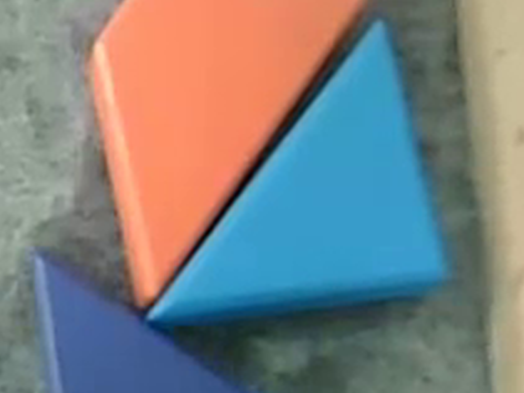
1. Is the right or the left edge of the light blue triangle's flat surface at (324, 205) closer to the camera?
the left edge
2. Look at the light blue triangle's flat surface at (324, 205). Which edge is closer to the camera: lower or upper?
the lower edge
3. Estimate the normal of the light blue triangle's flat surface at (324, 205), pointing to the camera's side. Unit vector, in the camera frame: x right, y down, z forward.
x=0.12, y=-0.34, z=-0.93
